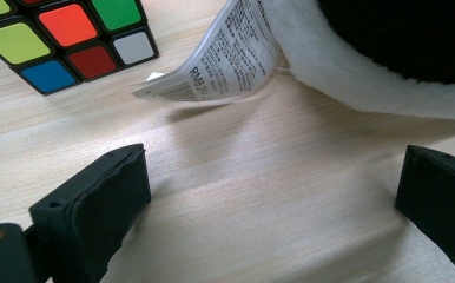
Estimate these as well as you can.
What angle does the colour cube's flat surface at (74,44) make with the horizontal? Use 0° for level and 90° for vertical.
90 deg
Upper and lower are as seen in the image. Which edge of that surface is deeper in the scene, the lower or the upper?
Lower
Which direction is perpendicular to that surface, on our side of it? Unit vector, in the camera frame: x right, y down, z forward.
x=0.41, y=0.81, z=-0.42
